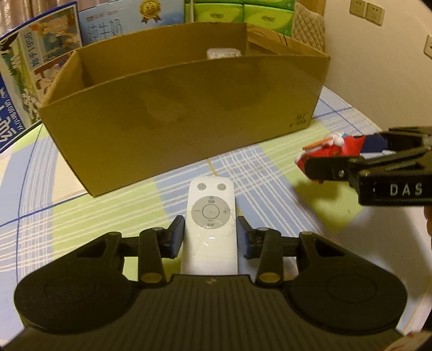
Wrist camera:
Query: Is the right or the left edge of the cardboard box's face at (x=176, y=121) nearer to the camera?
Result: left
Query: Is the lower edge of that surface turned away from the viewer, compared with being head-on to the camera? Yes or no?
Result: yes
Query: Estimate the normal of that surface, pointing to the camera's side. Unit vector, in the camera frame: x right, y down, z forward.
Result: (0.42, 0.74, -0.52)
